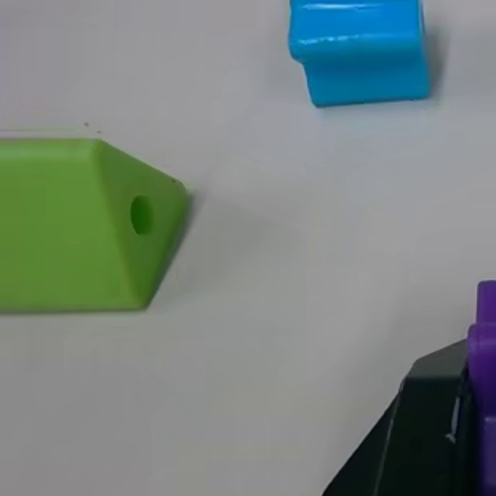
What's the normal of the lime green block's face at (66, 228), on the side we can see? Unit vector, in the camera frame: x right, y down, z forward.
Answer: [-0.39, 0.30, -0.87]
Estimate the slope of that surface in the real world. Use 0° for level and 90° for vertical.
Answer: 59°
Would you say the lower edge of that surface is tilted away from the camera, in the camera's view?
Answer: yes
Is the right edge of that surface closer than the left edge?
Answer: yes
